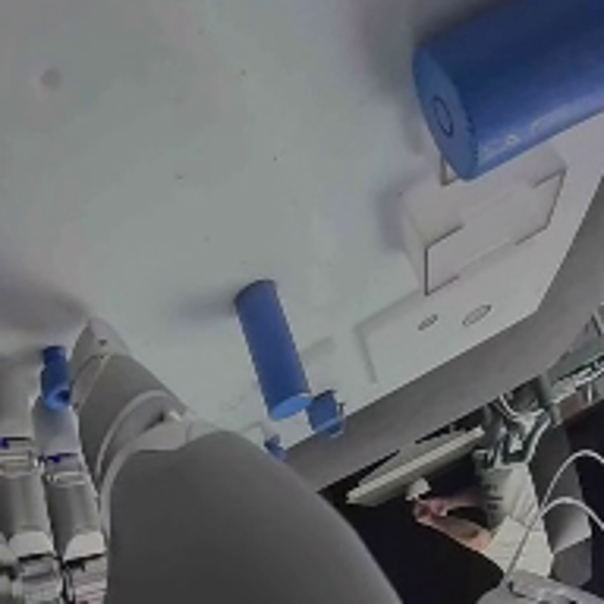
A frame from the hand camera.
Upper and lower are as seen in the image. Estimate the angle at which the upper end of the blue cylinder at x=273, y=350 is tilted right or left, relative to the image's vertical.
left by 19°
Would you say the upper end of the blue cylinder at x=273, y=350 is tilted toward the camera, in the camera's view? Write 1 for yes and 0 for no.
0
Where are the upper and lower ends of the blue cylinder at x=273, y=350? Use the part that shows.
x=250, y=286 and x=294, y=415
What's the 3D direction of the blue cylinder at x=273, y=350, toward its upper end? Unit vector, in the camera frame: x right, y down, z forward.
[-0.38, -0.78, 0.49]
